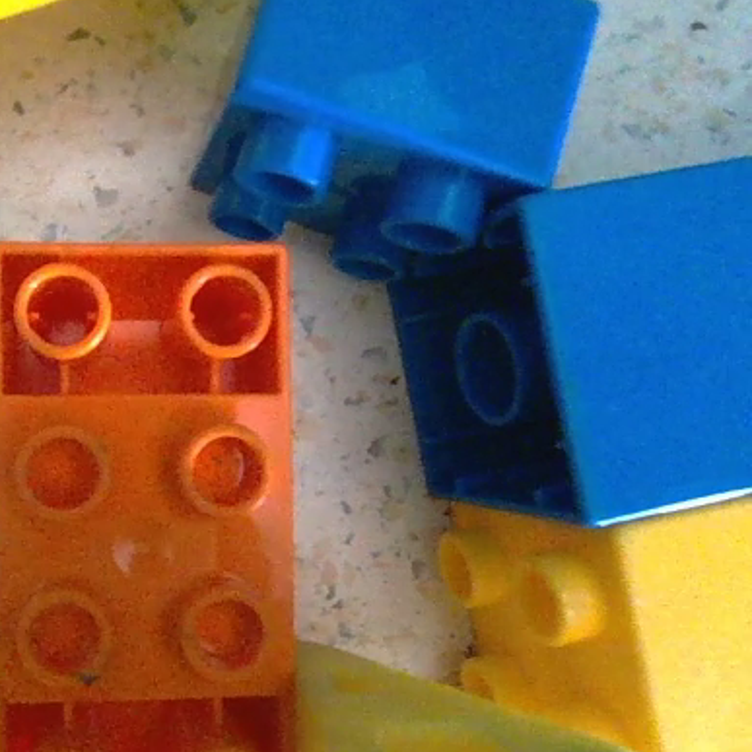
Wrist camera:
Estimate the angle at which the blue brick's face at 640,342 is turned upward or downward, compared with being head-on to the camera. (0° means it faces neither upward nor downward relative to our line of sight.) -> Up by 7 degrees
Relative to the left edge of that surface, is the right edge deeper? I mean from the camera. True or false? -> True
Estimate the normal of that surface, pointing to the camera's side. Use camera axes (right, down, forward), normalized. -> (0.37, -0.06, -0.93)
